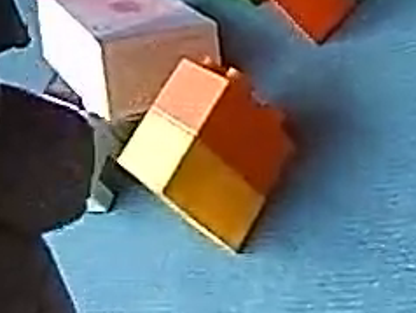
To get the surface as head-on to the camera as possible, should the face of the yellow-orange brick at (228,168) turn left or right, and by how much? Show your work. Normal (right, down, forward): x=0.43, y=0.23, z=-0.87
Result: turn it 28° left
